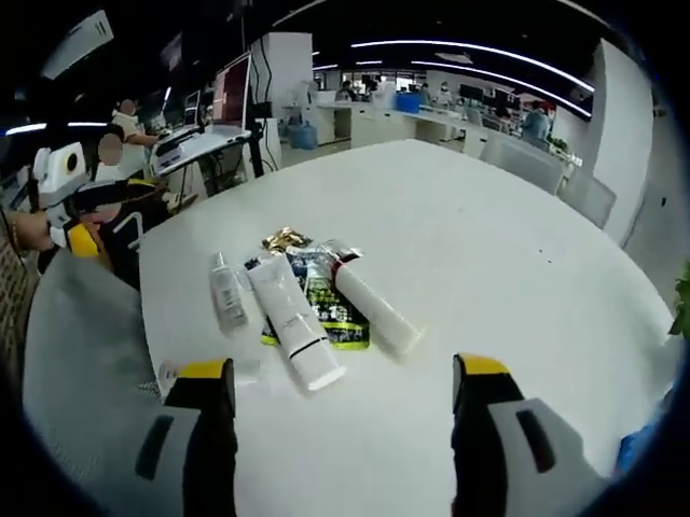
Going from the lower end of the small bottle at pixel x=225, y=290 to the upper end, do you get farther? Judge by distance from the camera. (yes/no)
yes
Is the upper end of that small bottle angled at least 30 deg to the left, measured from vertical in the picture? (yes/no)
no
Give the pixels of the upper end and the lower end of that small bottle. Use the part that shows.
x=216, y=252 and x=237, y=327
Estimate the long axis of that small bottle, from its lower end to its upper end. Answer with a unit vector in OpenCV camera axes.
x=-0.55, y=-0.58, z=0.61
